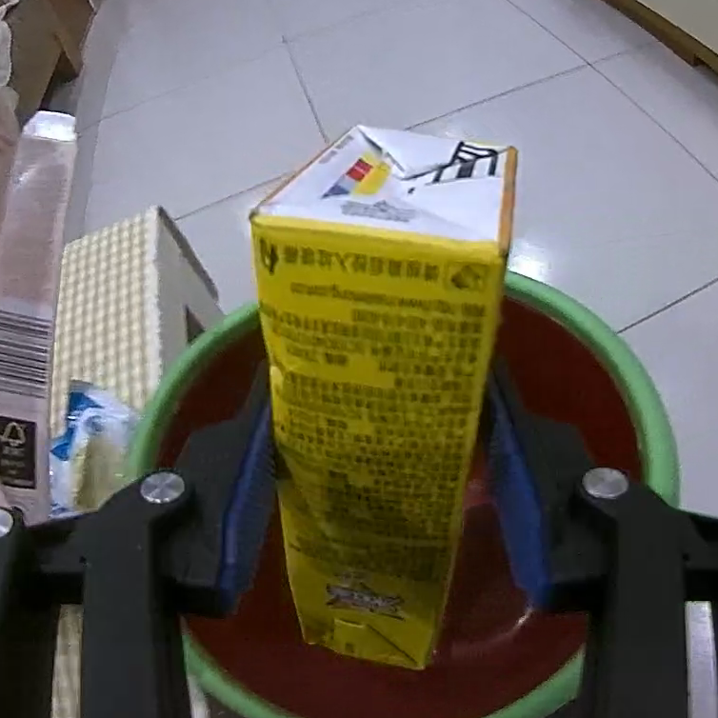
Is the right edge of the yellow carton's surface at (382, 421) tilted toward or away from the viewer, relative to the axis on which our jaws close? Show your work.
Normal (right, down, forward): (-0.22, 0.59, -0.78)
Line between the fingertips: (1.00, 0.01, -0.04)
Result: toward
